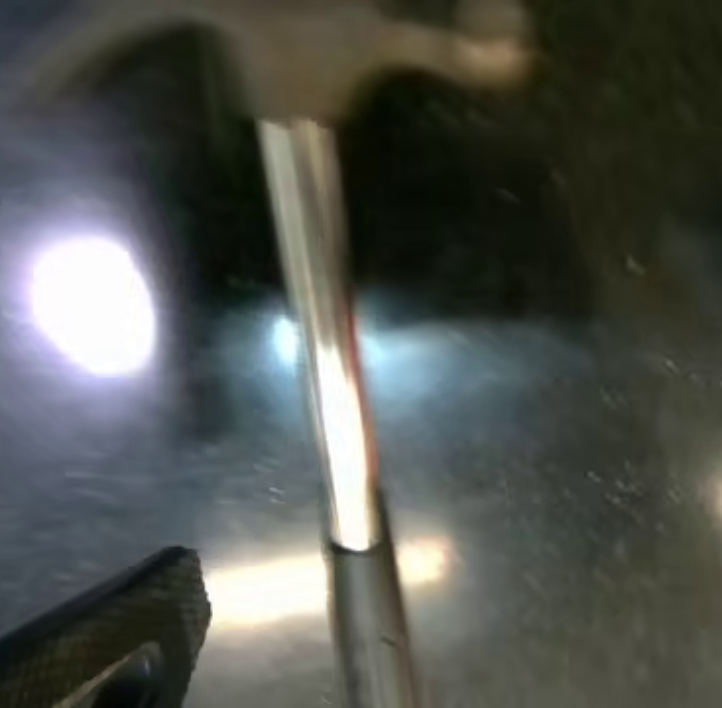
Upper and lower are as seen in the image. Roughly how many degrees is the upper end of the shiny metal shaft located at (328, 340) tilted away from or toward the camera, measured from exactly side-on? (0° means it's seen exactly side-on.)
30° toward

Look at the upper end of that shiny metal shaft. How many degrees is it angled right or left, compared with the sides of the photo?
9° left

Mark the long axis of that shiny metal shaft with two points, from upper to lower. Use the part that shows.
(292, 120) and (364, 550)

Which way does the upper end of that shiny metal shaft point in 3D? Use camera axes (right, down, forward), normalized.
x=-0.12, y=-0.87, z=-0.47

